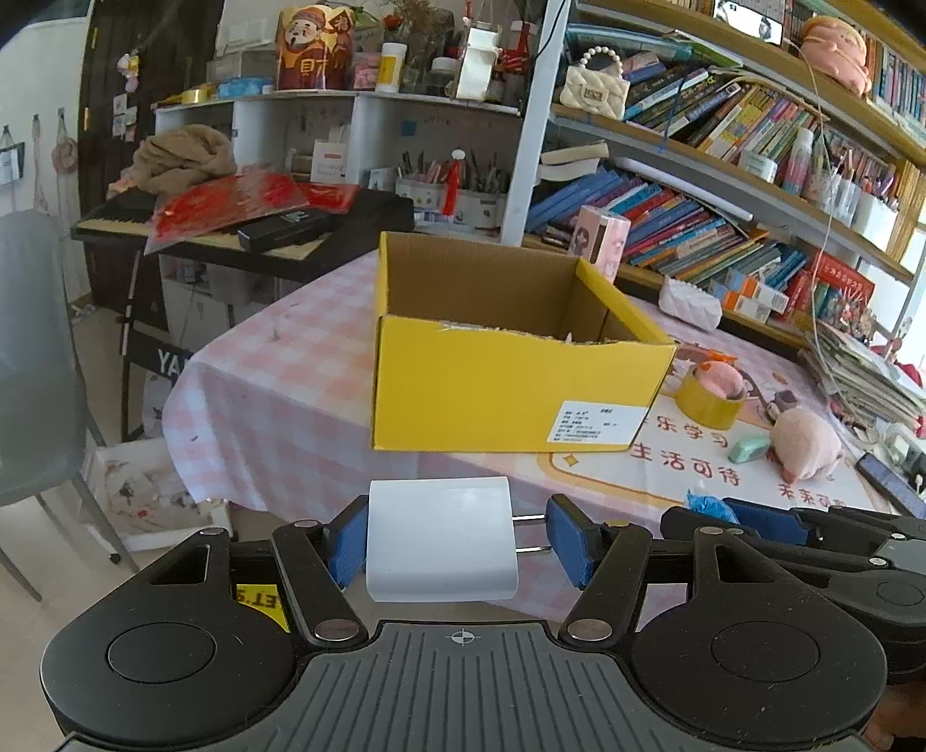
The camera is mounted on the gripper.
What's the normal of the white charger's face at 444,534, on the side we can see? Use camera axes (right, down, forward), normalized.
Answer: [0.02, -0.64, -0.76]
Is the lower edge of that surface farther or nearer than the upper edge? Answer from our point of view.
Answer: Nearer
